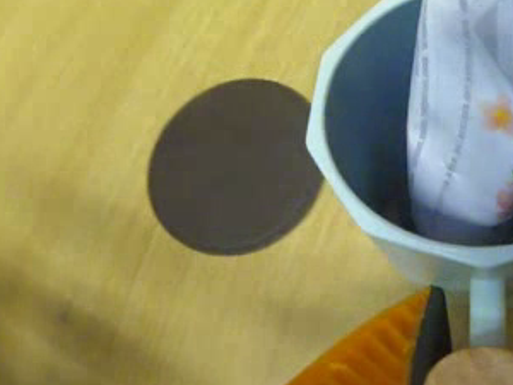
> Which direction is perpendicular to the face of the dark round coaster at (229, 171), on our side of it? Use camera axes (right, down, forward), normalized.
[-0.44, -0.28, -0.85]
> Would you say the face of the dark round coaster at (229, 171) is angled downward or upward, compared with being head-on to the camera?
Up.
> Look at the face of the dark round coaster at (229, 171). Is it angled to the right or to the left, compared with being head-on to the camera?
Left.
